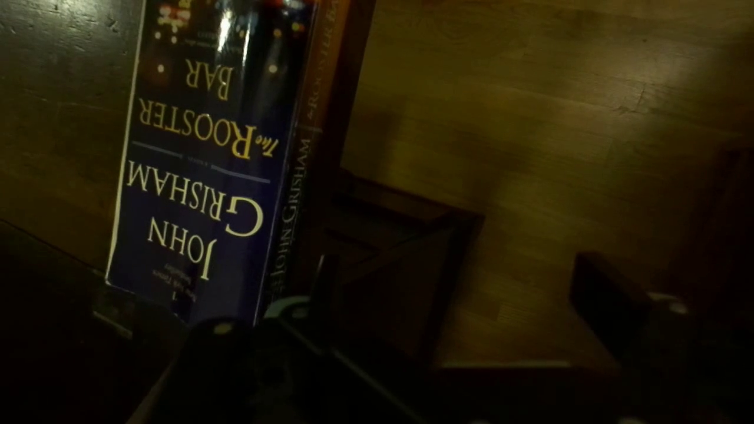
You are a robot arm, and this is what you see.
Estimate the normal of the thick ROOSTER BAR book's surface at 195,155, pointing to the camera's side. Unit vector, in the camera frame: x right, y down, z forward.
x=-0.42, y=0.05, z=-0.91
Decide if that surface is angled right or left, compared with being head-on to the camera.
Left
